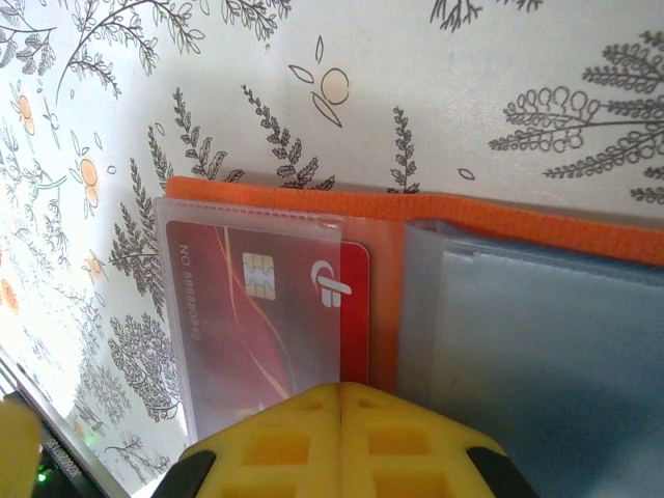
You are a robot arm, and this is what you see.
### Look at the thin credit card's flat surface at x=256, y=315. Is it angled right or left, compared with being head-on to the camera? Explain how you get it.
Normal (right, down, forward): [-0.47, 0.31, -0.83]
Result: Left

